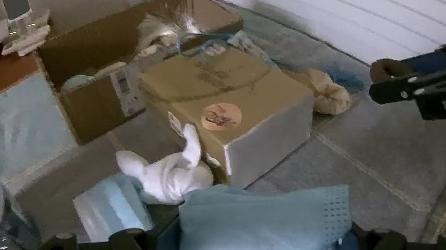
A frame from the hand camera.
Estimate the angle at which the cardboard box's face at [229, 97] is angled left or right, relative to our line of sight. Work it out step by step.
Normal (right, down, forward): x=-0.07, y=-0.73, z=-0.68
Result: Left by 5 degrees
